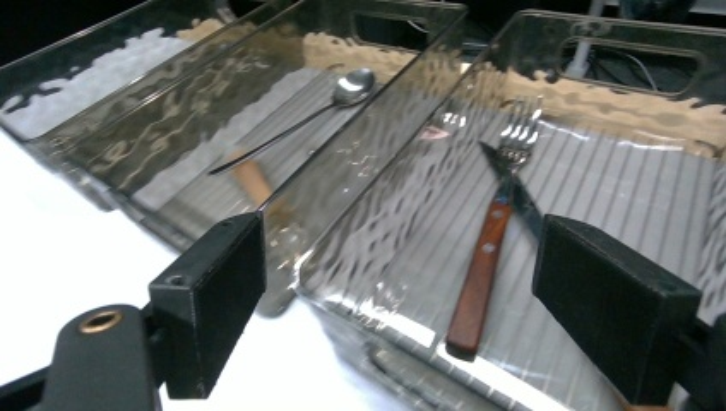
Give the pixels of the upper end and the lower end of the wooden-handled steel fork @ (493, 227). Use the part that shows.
(528, 96) and (458, 355)
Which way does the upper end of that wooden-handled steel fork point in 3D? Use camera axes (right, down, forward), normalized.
(0.41, -0.68, 0.61)
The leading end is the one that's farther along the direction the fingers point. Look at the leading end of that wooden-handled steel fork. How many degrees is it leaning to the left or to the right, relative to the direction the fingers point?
Right by 28 degrees
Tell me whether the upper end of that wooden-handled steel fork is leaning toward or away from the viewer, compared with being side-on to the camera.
Away
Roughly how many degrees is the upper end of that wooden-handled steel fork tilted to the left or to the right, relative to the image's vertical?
Right by 15 degrees
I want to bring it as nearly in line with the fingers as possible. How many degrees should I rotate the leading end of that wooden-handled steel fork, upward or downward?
Turn it down by 31 degrees
